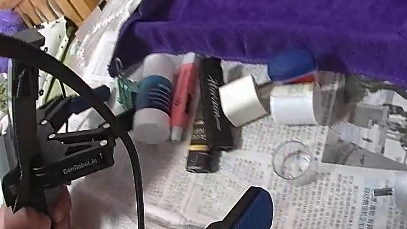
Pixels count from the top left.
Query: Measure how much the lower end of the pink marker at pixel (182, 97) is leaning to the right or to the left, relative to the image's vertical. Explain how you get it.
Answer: Ends: lower (176, 142); upper (191, 52)
Result: To the left by 10°.
